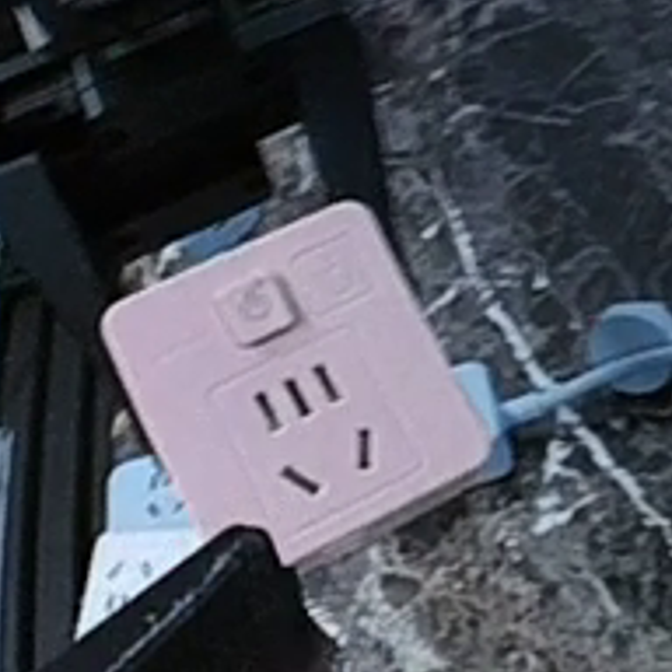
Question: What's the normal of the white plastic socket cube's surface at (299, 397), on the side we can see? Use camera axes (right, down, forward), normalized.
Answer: x=-0.02, y=-0.22, z=-0.97

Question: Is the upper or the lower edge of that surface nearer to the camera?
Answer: lower

